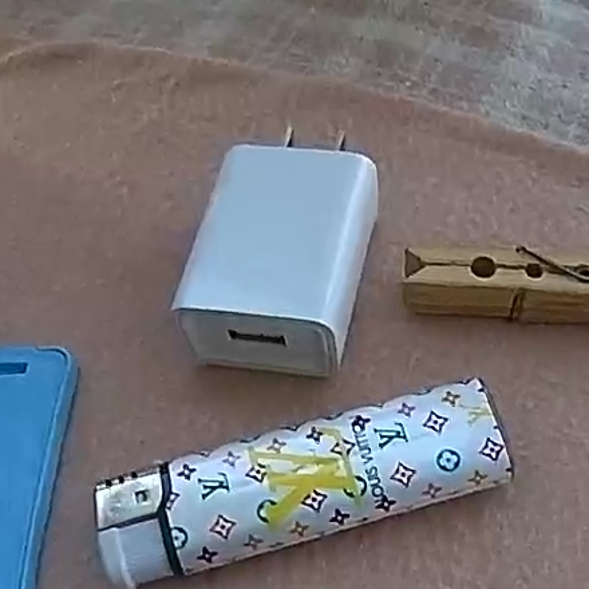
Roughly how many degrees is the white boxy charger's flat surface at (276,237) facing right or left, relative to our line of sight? Left by 8 degrees.
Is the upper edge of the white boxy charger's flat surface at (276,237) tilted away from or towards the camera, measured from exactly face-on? Away from the camera.
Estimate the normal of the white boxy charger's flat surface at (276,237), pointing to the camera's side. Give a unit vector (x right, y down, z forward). [-0.09, -0.55, -0.83]
